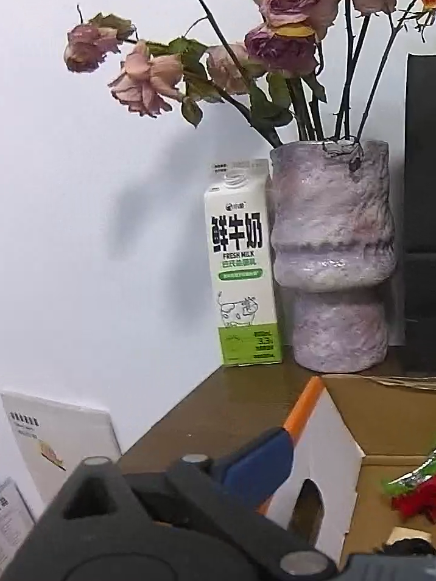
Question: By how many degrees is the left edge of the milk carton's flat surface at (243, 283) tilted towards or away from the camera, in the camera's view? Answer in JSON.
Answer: {"direction": "away", "degrees": 13}

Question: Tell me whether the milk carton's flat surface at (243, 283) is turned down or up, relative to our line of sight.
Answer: Down

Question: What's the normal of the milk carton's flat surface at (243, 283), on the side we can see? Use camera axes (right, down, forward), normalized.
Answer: [-0.27, 0.21, -0.94]

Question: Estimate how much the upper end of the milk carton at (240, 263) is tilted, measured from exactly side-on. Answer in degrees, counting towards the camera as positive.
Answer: 8

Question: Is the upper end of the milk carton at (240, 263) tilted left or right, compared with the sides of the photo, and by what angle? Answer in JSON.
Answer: {"direction": "left", "degrees": 4}

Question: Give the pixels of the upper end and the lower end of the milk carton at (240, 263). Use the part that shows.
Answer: (236, 160) and (251, 367)

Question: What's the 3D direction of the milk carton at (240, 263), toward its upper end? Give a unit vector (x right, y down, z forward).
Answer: [-0.11, -0.98, -0.18]

